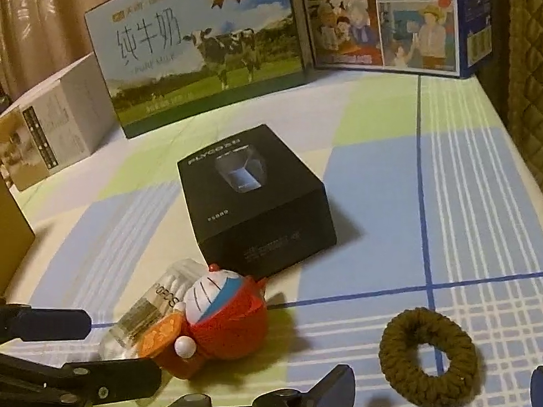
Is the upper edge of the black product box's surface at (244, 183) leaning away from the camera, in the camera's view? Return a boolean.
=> True
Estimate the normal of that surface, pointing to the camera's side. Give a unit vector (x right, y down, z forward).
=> [-0.30, -0.79, -0.54]
